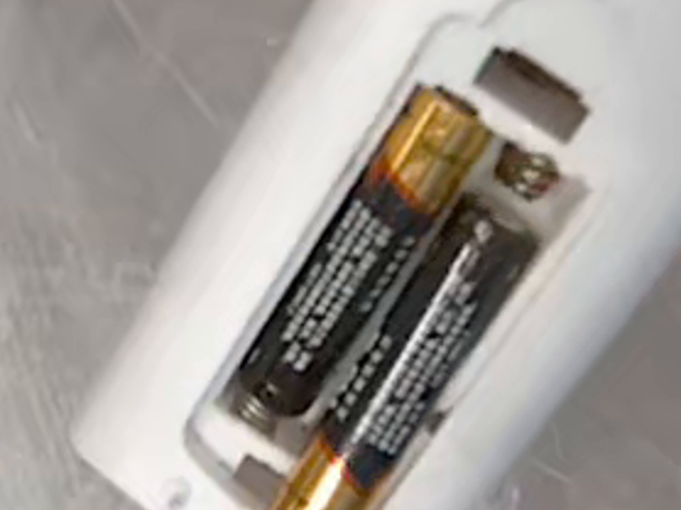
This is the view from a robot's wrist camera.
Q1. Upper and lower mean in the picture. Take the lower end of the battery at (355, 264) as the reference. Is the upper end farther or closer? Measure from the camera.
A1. closer

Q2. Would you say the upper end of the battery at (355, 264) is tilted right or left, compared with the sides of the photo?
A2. right

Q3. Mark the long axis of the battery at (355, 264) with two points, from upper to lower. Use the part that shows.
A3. (462, 100) and (250, 424)

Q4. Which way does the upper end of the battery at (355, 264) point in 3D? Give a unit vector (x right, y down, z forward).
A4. x=0.51, y=-0.75, z=-0.42

